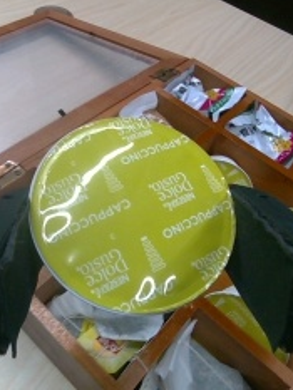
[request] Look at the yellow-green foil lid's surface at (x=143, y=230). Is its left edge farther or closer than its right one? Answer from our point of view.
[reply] closer
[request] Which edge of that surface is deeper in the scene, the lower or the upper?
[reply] upper
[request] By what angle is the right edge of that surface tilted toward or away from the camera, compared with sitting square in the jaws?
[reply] 4 degrees away
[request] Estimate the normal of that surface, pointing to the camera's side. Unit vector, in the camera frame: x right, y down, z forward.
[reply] x=0.20, y=-0.28, z=-0.94
